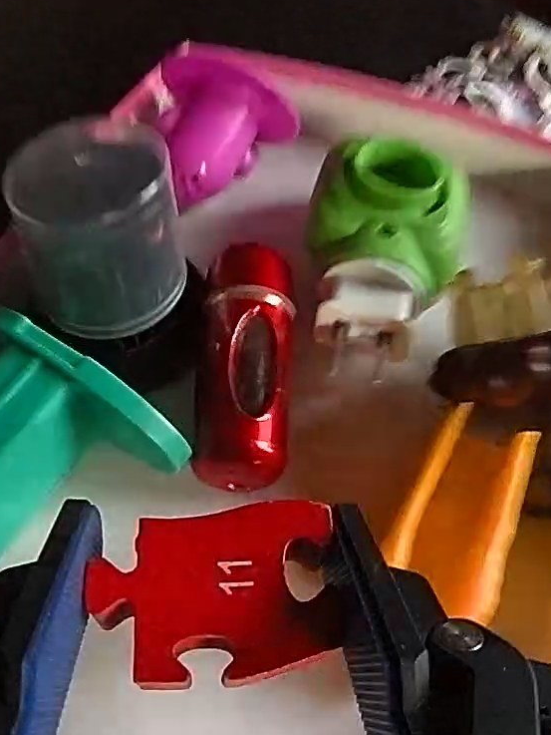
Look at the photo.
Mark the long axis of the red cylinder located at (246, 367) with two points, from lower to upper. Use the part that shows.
(239, 490) and (251, 243)
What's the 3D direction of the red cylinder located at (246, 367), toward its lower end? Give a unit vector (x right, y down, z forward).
x=-0.02, y=0.89, z=-0.46
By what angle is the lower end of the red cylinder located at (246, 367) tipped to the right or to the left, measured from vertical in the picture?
left by 3°
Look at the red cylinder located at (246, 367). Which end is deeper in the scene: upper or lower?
upper
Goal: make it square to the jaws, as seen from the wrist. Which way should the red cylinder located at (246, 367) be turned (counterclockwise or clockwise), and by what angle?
turn it CCW by 5°
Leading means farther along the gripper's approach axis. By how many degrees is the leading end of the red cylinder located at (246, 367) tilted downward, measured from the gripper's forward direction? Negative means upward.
-47
